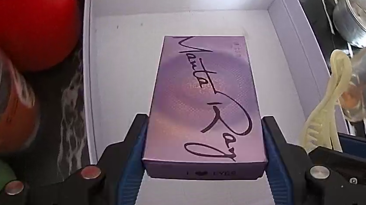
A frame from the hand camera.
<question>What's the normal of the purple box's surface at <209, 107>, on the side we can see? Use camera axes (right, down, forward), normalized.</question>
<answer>[-0.01, -0.65, -0.76]</answer>
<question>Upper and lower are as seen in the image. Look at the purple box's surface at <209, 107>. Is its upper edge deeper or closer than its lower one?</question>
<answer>deeper</answer>
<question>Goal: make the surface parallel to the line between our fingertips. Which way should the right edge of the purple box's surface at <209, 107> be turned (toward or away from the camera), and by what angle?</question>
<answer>turn it 1 degree toward the camera</answer>
